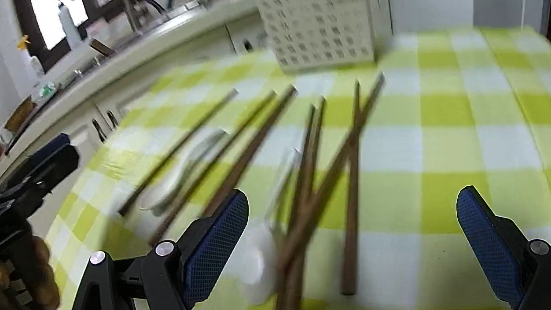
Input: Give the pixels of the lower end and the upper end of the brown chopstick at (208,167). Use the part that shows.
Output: (150,245) and (274,92)
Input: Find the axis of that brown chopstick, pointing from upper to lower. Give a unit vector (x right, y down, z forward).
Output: [-0.53, 0.72, -0.45]
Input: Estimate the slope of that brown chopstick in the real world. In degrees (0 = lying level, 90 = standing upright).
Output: 1°
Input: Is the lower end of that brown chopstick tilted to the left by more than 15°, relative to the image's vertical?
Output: yes
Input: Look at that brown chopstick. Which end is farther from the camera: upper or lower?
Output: the upper end
